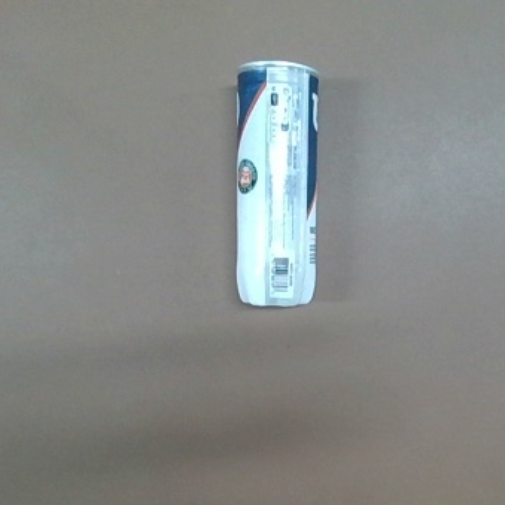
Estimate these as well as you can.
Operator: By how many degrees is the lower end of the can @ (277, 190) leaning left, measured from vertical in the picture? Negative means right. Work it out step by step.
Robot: Ends: lower (272, 306); upper (282, 61)
Result: 2
